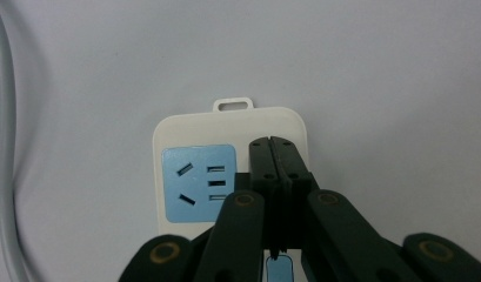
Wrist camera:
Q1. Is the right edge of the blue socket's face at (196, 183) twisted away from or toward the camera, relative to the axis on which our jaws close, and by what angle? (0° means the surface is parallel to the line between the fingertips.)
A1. 7° toward.

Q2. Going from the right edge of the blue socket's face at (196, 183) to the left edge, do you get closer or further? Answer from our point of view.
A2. Further.

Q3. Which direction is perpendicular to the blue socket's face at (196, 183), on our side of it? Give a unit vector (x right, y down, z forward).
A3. (-0.15, 0.01, -0.99)

